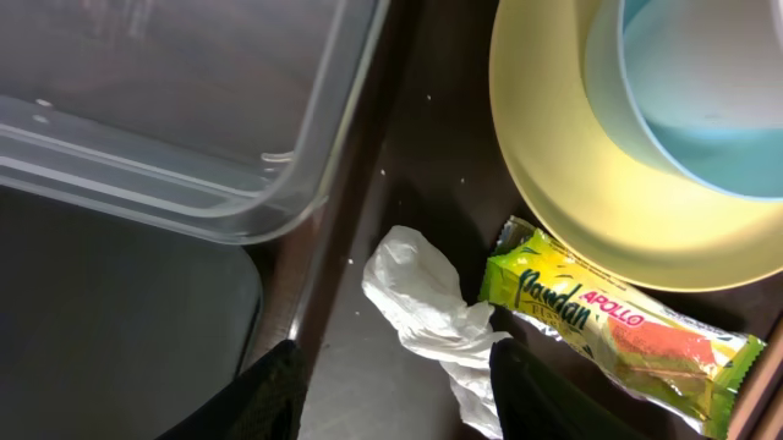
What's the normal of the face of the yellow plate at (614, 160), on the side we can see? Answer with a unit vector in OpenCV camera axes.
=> (0.00, 0.07, -1.00)
